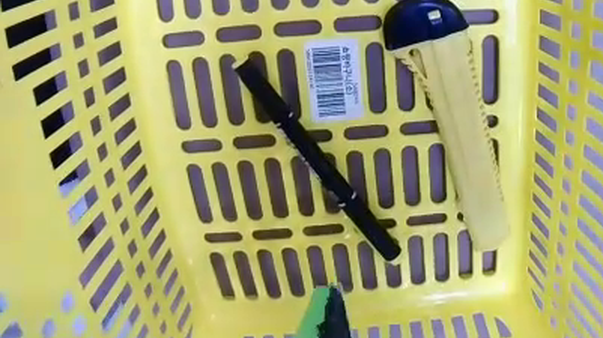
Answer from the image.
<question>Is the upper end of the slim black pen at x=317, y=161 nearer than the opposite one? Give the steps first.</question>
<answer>Ends: upper x=242, y=62; lower x=396, y=257
Axis, lower to upper (right, down, forward): x=-0.61, y=-0.74, z=-0.29
Result: yes</answer>
